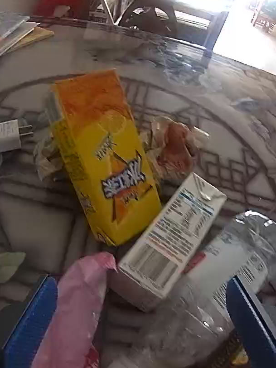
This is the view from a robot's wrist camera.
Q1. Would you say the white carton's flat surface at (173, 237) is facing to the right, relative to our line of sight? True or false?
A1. True

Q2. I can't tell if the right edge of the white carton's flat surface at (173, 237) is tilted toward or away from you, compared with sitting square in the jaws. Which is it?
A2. Away

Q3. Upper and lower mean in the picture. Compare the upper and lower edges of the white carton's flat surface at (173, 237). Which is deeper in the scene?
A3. Upper

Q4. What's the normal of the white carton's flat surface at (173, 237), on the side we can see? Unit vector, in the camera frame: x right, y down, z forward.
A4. [0.20, -0.61, -0.77]

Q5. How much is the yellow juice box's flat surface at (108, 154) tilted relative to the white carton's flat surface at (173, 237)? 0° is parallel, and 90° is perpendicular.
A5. 41°

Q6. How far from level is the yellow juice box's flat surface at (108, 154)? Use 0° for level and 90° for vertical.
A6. 41°

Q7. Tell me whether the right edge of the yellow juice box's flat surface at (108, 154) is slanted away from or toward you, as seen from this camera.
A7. Away

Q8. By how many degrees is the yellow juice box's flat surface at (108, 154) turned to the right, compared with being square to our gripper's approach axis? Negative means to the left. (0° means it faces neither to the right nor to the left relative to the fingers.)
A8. 34

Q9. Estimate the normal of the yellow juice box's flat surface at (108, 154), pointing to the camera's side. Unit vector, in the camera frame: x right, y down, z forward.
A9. [0.56, -0.01, -0.83]

